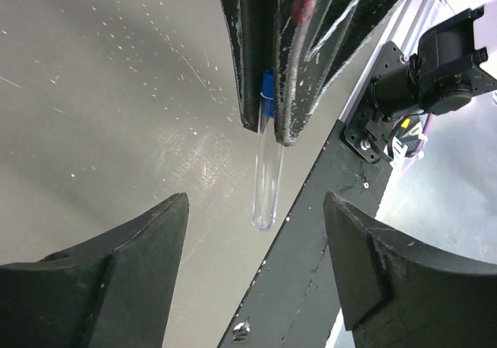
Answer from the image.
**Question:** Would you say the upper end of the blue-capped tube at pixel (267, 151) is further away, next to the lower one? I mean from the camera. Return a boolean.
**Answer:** false

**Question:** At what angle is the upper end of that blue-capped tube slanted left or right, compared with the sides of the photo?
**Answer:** 1° left

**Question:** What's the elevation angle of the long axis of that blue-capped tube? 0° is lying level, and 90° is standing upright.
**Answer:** 33°

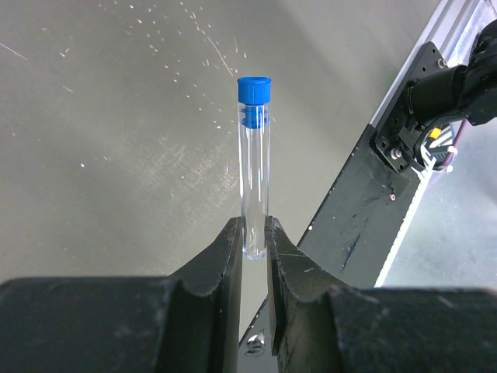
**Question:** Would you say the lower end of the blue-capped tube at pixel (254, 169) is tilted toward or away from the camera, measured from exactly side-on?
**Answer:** away

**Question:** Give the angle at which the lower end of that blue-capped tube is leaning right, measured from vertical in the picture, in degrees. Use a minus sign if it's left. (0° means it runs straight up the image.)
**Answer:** 0

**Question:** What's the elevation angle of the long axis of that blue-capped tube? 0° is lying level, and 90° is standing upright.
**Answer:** 24°

